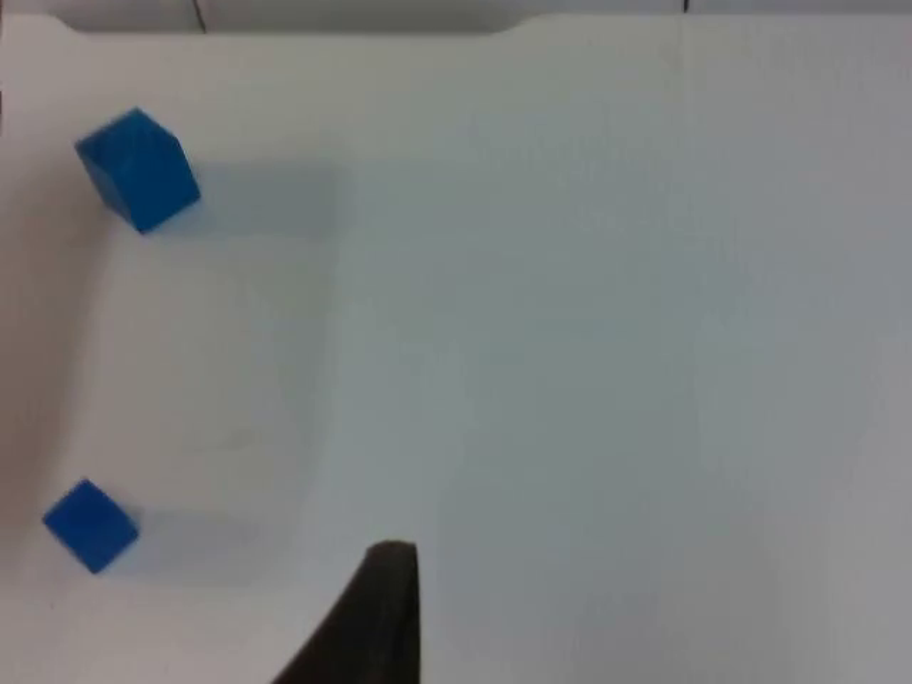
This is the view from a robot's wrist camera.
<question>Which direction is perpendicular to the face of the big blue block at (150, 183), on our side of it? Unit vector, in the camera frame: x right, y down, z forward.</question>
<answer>(0.72, 0.46, -0.52)</answer>
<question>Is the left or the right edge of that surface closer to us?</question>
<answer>left</answer>
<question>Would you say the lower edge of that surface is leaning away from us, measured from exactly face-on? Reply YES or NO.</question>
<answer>YES</answer>
